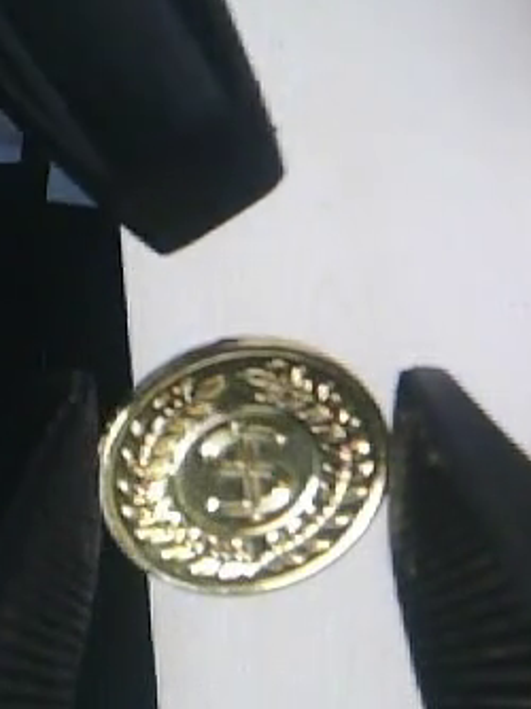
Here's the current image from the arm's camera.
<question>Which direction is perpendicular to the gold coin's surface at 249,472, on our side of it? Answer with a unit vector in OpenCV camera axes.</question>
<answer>x=0.00, y=0.29, z=-0.96</answer>
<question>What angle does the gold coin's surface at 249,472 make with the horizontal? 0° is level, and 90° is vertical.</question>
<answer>29°.</answer>
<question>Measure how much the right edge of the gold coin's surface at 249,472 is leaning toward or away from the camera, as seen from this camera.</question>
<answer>1° toward the camera.</answer>
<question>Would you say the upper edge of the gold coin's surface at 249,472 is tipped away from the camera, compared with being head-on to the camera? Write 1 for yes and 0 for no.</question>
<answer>0</answer>
